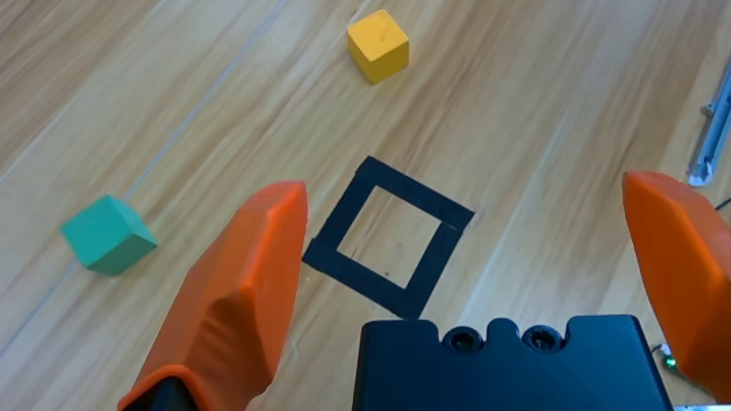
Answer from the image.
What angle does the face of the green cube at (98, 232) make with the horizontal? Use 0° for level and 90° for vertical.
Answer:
1°
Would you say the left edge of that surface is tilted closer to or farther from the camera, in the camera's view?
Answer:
farther
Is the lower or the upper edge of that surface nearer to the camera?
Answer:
lower
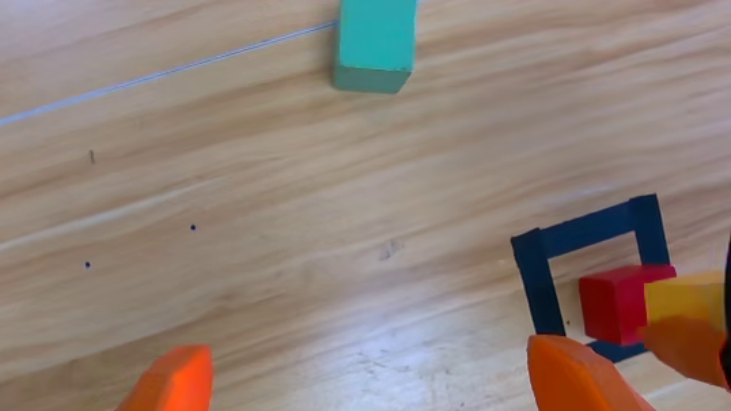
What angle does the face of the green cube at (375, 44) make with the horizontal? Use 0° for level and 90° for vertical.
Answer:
1°
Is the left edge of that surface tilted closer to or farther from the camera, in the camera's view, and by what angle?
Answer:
closer by 9°
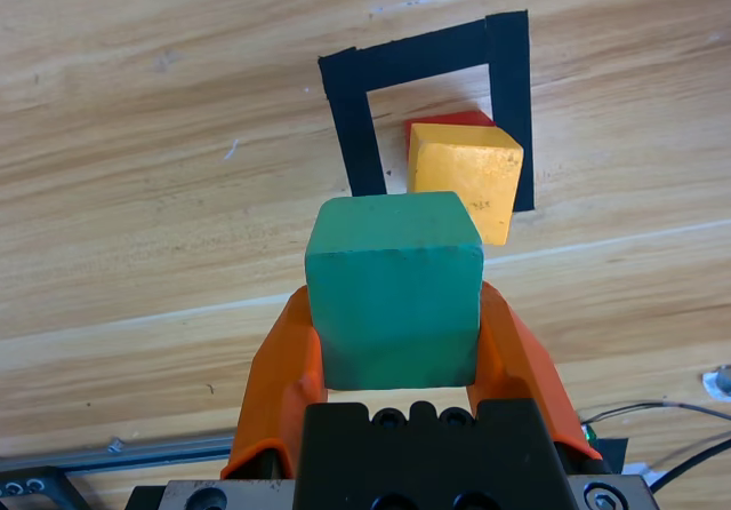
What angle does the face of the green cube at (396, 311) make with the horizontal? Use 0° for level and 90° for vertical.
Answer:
1°
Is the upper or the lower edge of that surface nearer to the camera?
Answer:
upper
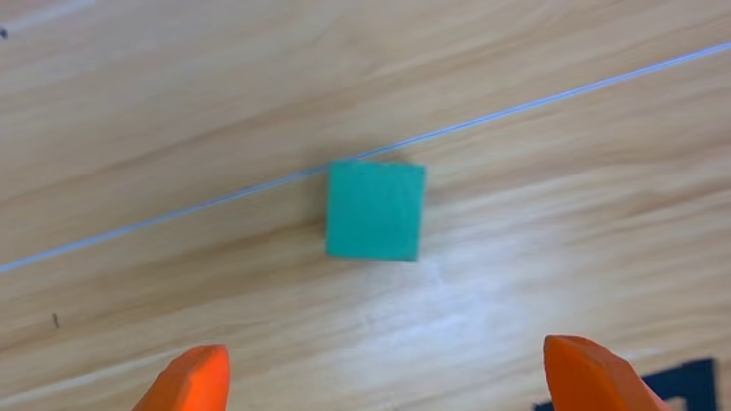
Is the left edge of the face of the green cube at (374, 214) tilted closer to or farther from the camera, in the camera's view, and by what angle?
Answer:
closer by 3°
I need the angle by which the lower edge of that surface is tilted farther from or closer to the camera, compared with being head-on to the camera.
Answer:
farther by 4°
